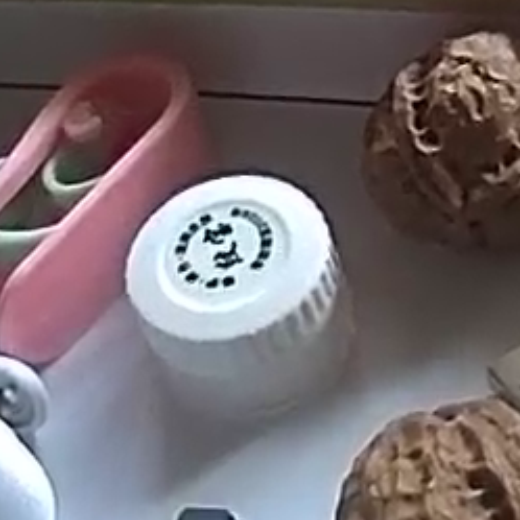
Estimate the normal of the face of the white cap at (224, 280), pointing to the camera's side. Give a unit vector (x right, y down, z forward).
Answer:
(-0.23, -0.59, -0.78)
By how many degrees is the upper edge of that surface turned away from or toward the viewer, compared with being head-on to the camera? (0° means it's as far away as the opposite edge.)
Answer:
36° away from the viewer.
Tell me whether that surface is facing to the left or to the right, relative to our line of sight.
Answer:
To the left.
